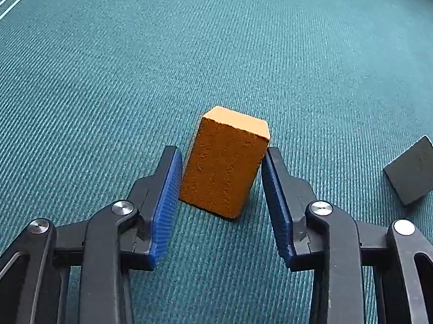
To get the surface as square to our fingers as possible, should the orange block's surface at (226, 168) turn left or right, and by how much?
Turn it 9 degrees right

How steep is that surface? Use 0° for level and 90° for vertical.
47 degrees

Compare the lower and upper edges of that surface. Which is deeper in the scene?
The lower edge

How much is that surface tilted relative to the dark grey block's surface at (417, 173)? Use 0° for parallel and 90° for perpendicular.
59 degrees

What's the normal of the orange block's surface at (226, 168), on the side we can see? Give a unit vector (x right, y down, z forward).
[-0.15, 0.32, -0.94]

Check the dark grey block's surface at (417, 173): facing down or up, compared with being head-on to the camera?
Down

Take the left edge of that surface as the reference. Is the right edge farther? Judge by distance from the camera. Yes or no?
No

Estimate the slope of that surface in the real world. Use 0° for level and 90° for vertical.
89 degrees

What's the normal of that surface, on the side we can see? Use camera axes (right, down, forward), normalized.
[-0.91, 0.27, -0.31]

